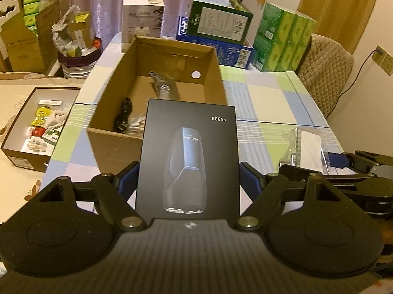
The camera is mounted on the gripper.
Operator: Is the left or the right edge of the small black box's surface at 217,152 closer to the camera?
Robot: the left edge
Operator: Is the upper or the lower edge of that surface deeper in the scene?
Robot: the upper edge
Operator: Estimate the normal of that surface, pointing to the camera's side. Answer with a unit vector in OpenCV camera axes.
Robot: x=0.15, y=-0.36, z=-0.92
